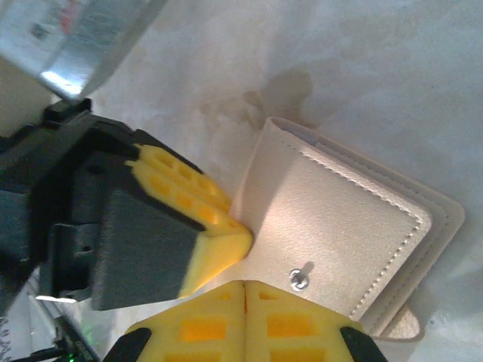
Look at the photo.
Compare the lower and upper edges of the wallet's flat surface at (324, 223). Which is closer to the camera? upper
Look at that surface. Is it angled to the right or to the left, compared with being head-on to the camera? left
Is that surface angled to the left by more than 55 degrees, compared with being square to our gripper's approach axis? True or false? false
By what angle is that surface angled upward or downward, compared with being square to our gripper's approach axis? 15 degrees up
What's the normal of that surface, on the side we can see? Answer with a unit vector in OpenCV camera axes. [-0.67, 0.14, -0.73]
